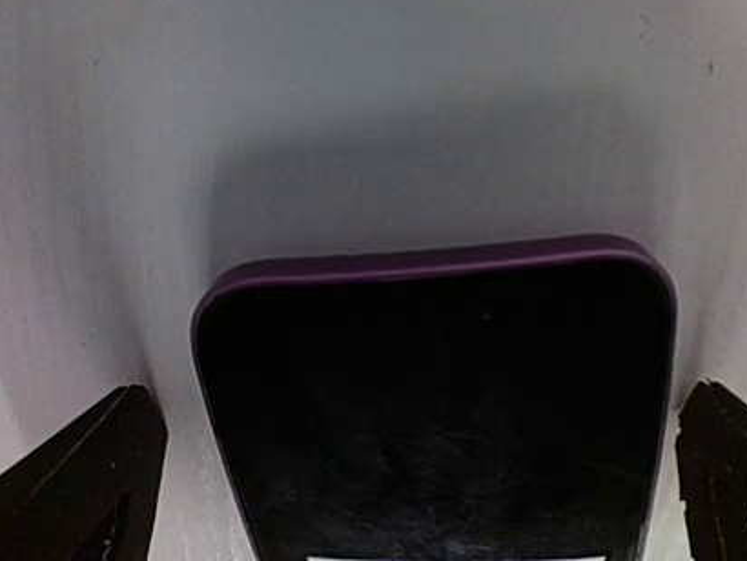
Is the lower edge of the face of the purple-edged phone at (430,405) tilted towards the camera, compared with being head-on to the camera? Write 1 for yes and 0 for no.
0
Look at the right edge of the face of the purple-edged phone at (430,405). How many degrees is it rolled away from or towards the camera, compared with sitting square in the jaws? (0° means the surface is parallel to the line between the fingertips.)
1 degree away
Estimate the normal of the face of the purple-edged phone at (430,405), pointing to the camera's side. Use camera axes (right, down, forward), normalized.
[-0.05, 0.41, -0.91]
